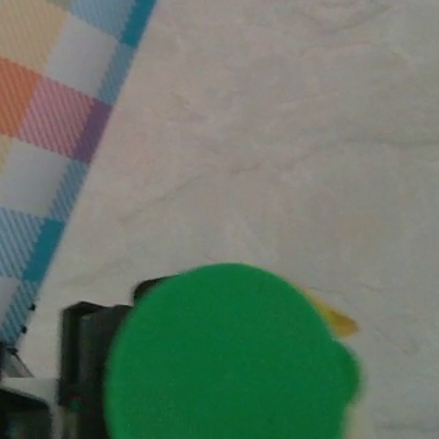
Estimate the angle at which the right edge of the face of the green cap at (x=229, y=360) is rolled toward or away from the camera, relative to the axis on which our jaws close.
5 degrees toward.
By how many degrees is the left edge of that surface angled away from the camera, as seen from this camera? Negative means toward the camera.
1
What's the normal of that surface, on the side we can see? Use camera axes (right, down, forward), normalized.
x=-0.03, y=-0.32, z=-0.95
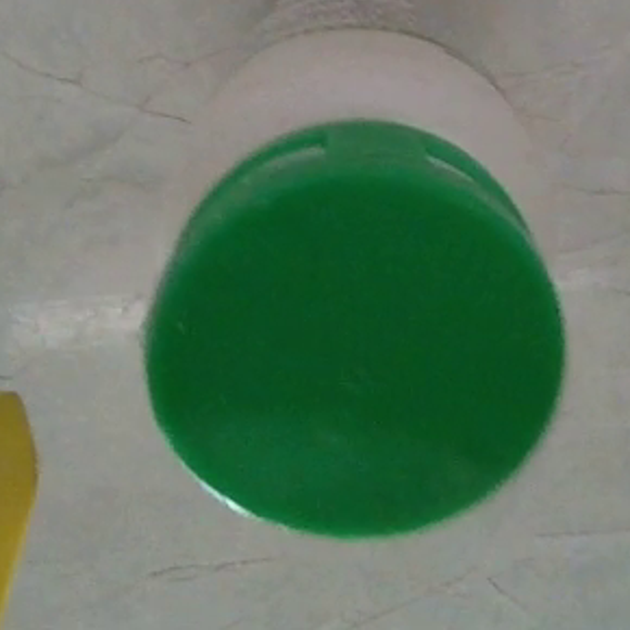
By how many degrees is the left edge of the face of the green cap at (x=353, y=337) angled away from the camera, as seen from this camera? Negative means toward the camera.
0
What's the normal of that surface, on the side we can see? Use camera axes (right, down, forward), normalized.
x=-0.04, y=0.43, z=-0.90
